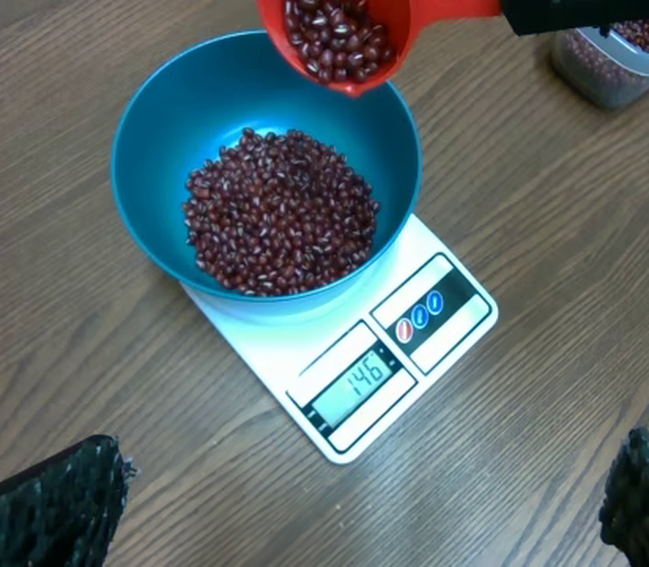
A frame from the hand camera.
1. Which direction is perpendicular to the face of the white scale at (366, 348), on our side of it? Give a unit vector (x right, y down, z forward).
(0.06, -0.23, -0.97)
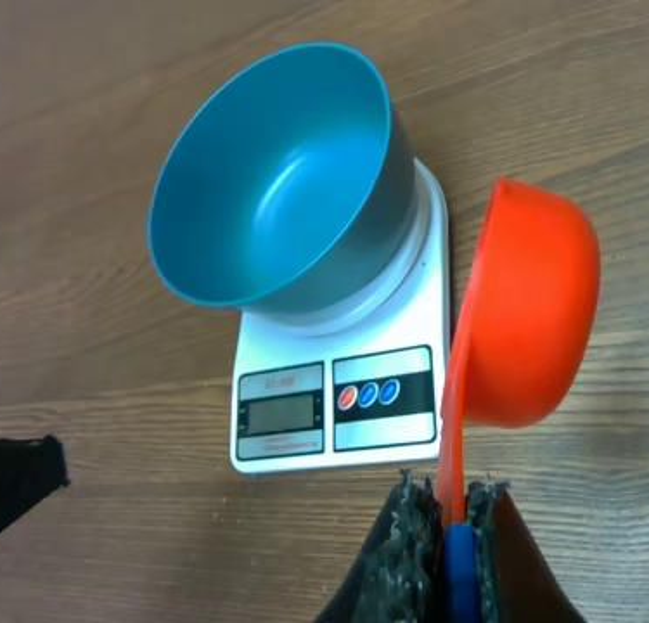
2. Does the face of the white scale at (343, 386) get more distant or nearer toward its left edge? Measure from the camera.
more distant
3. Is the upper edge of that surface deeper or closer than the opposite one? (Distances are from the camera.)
deeper
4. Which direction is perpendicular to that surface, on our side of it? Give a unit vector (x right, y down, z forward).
(-0.57, -0.25, -0.78)
